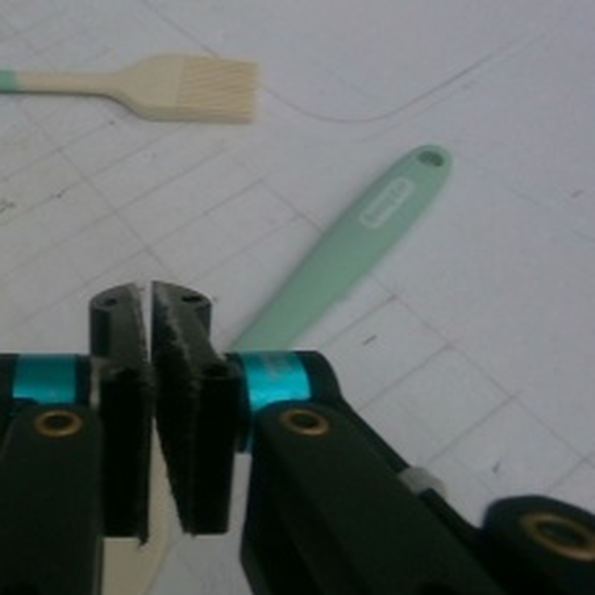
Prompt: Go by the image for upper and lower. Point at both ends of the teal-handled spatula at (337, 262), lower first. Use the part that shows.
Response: (245, 358) and (443, 151)

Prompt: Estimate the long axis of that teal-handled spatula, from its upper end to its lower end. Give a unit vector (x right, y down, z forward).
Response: (-0.58, 0.64, -0.51)

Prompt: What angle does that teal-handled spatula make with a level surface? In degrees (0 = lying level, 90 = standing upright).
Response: 1 degree

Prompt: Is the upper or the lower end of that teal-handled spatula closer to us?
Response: The lower end

